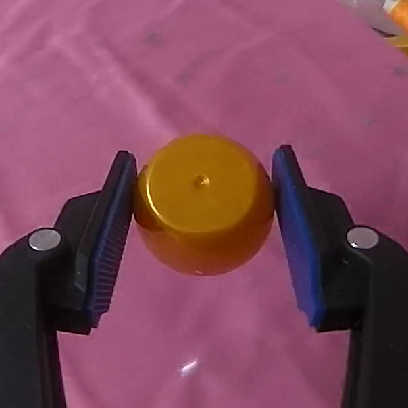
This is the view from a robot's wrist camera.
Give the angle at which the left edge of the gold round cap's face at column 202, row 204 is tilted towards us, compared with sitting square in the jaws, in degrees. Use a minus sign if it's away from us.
-2
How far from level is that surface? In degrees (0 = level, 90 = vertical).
2°
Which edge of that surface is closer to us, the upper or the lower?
lower
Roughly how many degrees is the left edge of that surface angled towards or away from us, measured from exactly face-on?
1° away
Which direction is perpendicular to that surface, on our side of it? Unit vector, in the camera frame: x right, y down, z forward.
x=-0.02, y=-0.37, z=-0.93
